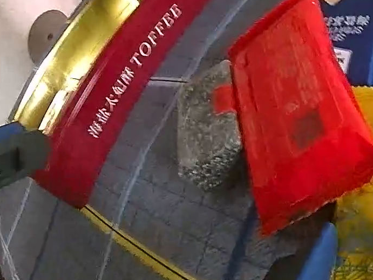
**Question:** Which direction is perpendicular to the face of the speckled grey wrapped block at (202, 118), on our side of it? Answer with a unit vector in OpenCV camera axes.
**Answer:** [-0.58, -0.51, -0.64]

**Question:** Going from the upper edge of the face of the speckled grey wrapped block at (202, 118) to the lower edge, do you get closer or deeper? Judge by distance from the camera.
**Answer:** closer

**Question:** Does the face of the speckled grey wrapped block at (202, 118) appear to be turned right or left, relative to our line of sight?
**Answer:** left

